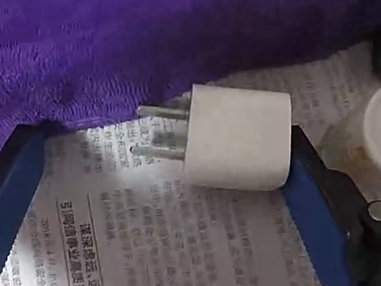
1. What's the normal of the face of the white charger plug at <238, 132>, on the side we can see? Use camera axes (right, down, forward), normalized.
[0.01, -0.19, -0.98]
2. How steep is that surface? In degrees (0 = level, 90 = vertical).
5 degrees
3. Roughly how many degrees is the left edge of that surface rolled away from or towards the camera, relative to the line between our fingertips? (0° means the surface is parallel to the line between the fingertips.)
away by 5 degrees
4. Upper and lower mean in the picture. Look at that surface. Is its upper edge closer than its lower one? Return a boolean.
false
